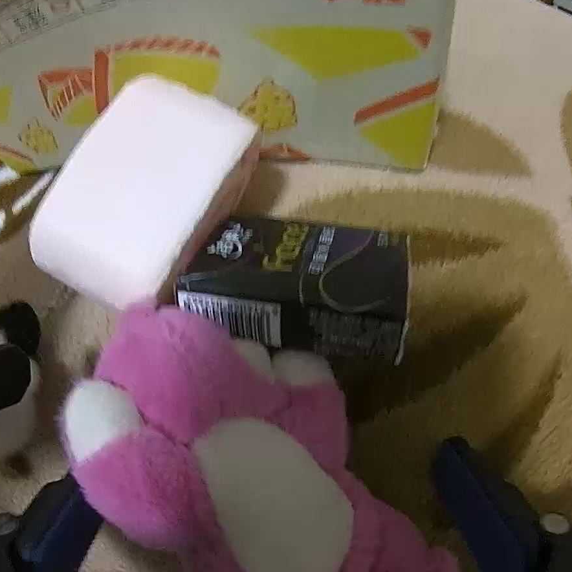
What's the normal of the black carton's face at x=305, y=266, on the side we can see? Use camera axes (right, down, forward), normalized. x=0.00, y=-0.71, z=-0.71
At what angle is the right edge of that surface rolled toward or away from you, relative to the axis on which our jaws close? Toward me by 1°.
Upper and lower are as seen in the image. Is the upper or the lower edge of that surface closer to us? The lower edge.
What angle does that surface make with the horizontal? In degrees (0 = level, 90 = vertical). 19°.
